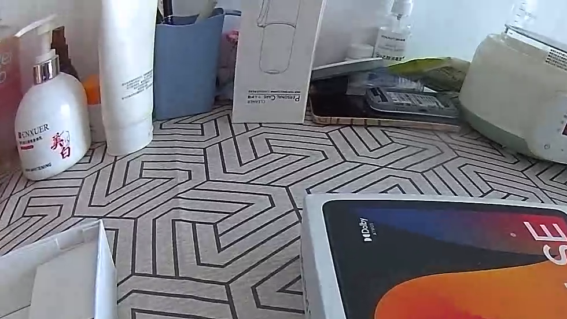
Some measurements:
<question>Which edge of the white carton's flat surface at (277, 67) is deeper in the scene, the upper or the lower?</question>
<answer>The lower edge</answer>
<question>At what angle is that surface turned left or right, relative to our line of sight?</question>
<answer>7° left</answer>
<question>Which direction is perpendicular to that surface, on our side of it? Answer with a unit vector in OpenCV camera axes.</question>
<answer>(-0.07, 0.45, -0.89)</answer>
